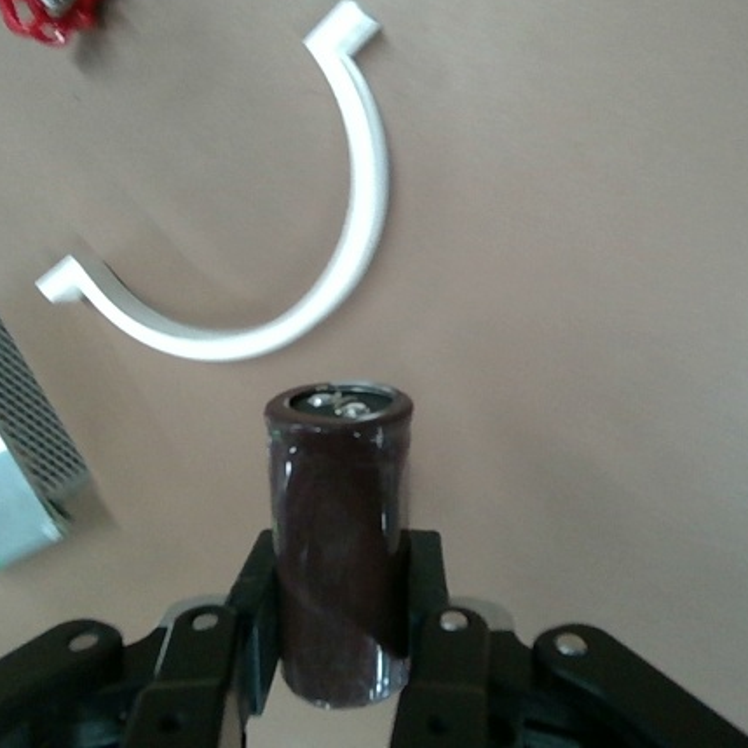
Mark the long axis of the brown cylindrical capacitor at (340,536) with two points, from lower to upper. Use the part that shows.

(345,707) and (336,384)

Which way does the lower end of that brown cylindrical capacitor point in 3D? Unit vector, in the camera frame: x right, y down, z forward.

[0.02, 0.99, 0.16]

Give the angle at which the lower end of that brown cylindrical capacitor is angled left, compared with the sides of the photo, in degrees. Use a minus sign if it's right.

-2

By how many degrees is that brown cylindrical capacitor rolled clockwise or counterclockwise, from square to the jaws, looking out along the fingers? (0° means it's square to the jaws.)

0°.

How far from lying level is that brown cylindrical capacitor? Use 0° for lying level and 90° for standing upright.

7°.

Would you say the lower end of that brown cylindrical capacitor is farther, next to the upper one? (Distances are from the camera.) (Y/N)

Y

